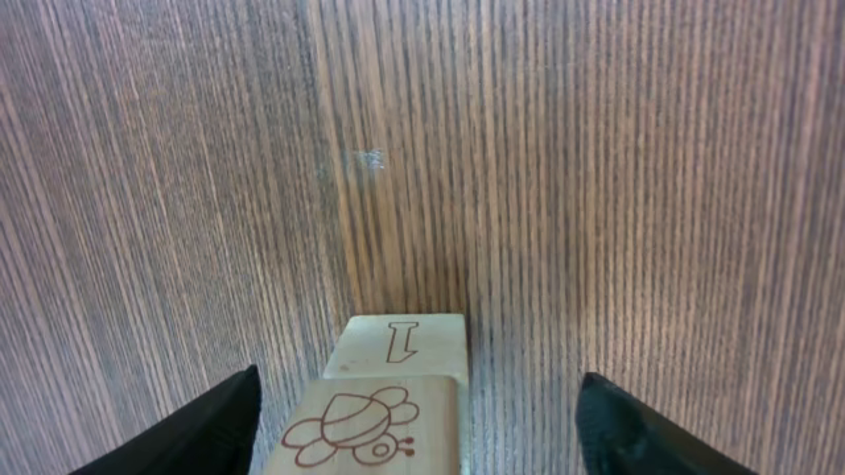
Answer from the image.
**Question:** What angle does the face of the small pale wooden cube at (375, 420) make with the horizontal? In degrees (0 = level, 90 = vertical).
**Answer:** 89 degrees

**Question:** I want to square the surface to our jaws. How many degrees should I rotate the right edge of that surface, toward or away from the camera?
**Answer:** turn it away from the camera by 4 degrees

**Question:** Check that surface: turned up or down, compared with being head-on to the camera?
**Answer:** up

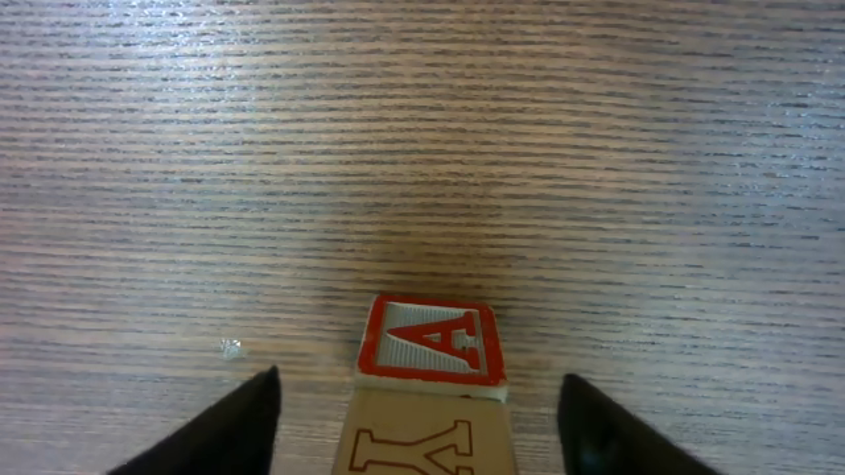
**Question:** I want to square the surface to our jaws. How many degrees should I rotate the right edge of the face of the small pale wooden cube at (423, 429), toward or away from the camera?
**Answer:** turn it toward the camera by 3 degrees

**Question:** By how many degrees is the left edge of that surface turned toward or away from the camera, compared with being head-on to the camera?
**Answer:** toward by 5 degrees

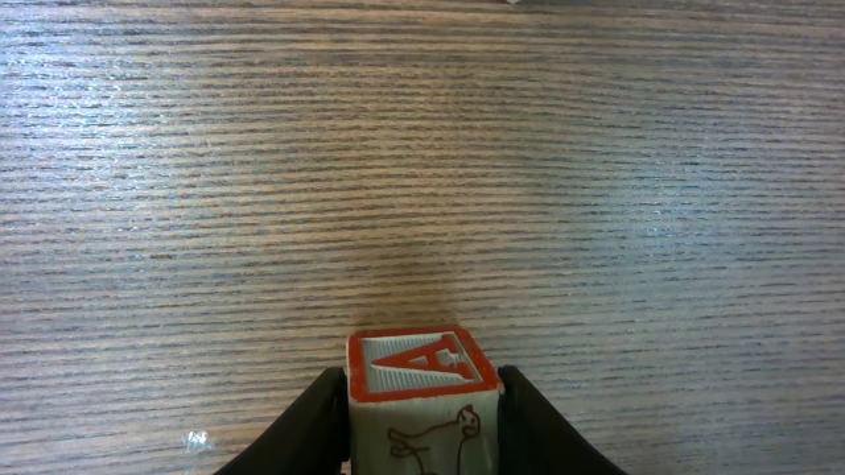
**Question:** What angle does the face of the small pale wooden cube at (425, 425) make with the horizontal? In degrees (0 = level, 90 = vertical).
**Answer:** 8 degrees

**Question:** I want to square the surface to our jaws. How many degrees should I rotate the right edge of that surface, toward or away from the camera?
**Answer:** turn it toward the camera by 6 degrees

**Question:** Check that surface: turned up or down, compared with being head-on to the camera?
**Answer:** down

